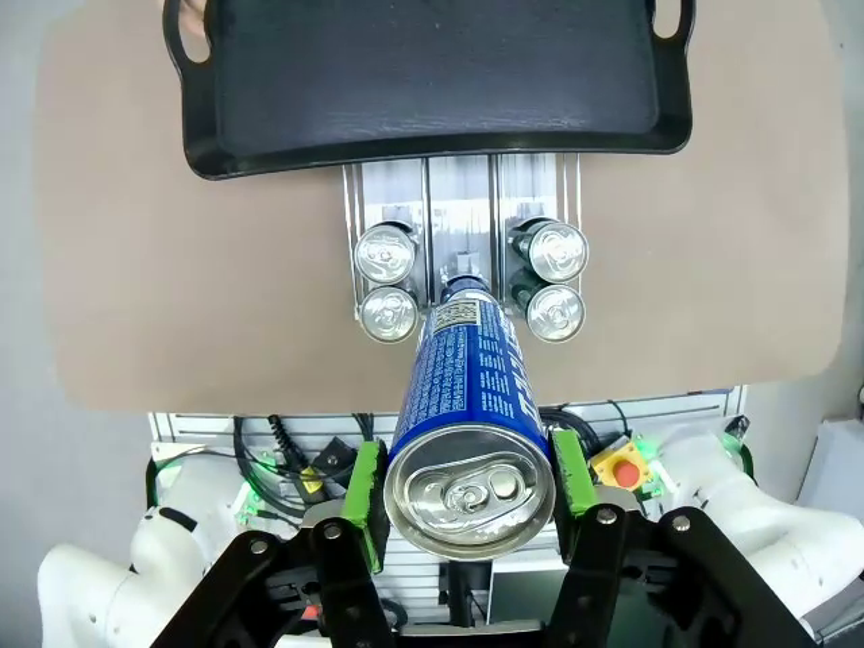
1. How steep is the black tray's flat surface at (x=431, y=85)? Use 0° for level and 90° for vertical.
3 degrees
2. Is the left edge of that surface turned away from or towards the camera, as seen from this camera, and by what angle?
1 degree towards
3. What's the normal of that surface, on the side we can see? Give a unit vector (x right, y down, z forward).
(0.01, 0.28, -0.96)
